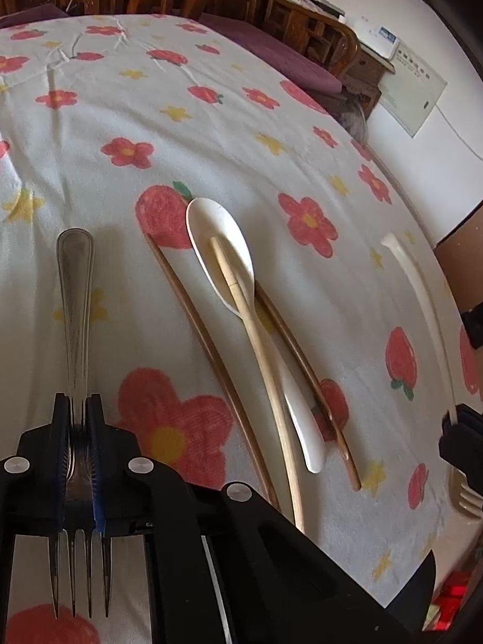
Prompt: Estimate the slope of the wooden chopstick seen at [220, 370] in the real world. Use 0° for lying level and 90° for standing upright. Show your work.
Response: Ends: upper [146, 233]; lower [276, 512]
Axis, lower to upper (right, down, forward): x=-0.48, y=-0.87, z=0.11
Up: x=0.45, y=-0.35, z=-0.83
Result: 0 degrees

